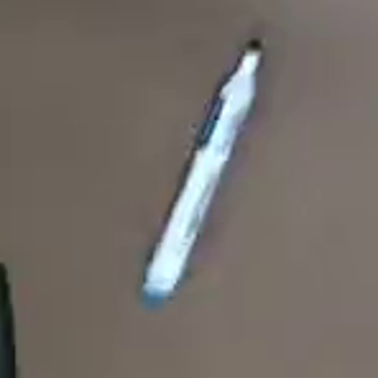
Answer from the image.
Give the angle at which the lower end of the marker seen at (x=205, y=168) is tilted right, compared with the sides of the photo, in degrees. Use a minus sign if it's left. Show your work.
Ends: lower (x=151, y=306); upper (x=256, y=40)
Result: -21
